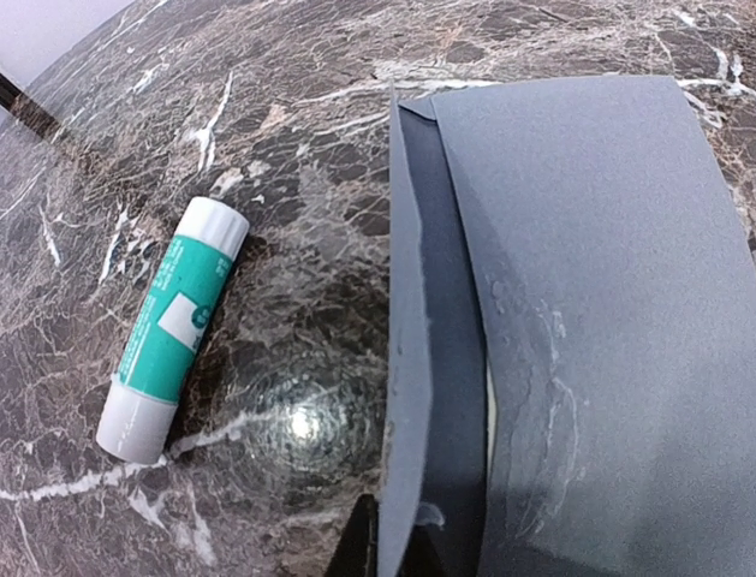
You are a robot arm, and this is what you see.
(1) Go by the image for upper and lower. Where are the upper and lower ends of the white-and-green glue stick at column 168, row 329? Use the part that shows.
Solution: column 225, row 204 and column 123, row 459
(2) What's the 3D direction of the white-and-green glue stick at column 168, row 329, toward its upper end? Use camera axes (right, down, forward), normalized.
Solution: [0.32, -0.91, 0.27]
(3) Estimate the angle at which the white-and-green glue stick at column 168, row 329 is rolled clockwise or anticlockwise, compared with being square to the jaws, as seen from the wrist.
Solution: 25 deg clockwise
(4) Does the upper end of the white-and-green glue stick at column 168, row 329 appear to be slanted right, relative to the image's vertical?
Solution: yep
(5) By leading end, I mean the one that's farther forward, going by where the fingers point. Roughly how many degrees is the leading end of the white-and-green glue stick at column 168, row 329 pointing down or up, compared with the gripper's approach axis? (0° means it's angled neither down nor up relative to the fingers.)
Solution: 49 deg up
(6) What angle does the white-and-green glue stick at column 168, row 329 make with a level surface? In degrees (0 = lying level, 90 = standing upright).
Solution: 1 deg
